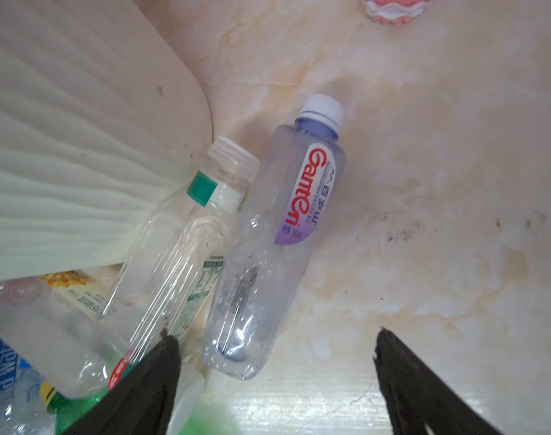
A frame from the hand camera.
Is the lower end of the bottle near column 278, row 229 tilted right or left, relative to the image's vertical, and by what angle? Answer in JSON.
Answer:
{"direction": "left", "degrees": 21}
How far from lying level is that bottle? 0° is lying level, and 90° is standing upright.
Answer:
3 degrees
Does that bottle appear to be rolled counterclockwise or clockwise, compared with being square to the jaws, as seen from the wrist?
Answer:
clockwise
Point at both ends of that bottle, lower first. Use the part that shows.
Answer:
column 222, row 371 and column 329, row 97
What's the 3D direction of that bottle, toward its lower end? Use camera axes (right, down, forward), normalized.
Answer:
(-0.38, 0.92, 0.07)
